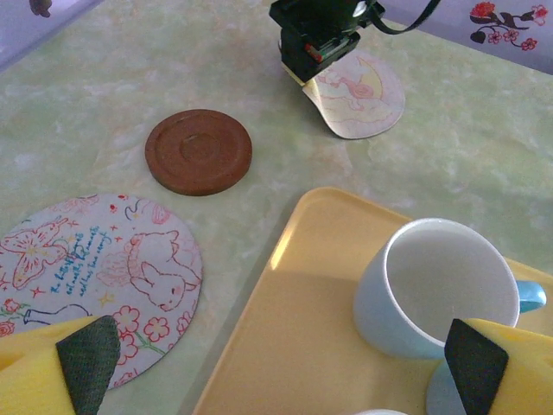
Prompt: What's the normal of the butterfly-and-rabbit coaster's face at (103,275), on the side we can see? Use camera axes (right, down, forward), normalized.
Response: (0.08, -0.50, -0.86)

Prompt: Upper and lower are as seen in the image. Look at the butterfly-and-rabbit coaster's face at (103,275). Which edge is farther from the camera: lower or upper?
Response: The upper edge.

